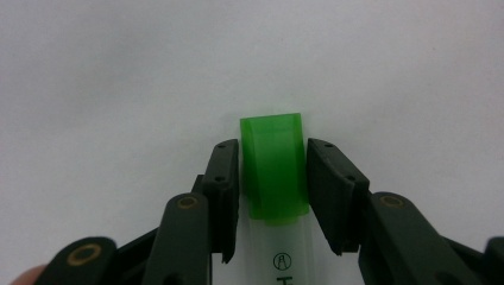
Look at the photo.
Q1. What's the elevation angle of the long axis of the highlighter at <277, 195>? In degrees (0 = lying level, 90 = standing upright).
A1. 1 deg

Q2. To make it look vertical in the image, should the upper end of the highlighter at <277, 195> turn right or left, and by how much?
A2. turn it right by 4 deg

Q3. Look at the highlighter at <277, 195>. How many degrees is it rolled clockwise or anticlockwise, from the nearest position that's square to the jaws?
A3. anticlockwise by 5 deg

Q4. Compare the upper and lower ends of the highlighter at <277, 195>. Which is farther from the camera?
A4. the lower end

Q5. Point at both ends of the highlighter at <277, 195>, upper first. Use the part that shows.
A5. <272, 116> and <283, 284>

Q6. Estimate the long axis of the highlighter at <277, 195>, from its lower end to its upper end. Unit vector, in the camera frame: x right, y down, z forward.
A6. x=-0.08, y=-0.99, z=-0.09

